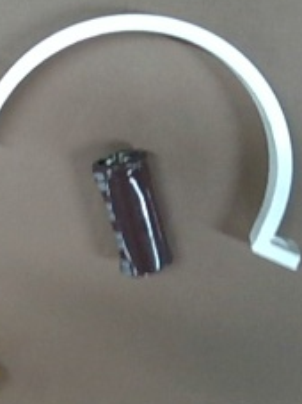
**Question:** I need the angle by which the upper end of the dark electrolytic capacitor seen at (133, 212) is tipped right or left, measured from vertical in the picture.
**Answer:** 15 deg left

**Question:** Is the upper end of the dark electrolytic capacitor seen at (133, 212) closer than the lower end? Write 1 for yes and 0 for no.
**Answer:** 1

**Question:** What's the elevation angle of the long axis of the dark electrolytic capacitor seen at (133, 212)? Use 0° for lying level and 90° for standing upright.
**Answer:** 3 deg

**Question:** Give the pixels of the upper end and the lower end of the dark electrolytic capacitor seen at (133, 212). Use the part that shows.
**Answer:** (117, 151) and (150, 273)

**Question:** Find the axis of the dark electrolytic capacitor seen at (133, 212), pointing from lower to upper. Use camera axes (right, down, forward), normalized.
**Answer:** [-0.24, -0.94, -0.25]

